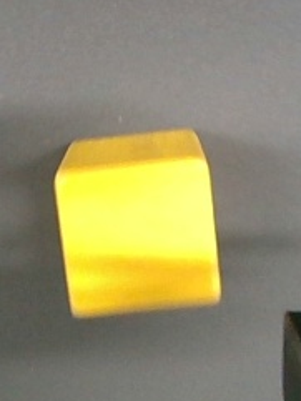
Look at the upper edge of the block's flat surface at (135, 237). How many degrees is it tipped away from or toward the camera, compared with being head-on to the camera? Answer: toward by 18°
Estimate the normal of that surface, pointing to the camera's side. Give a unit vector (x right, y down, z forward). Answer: (0.04, 0.25, -0.97)
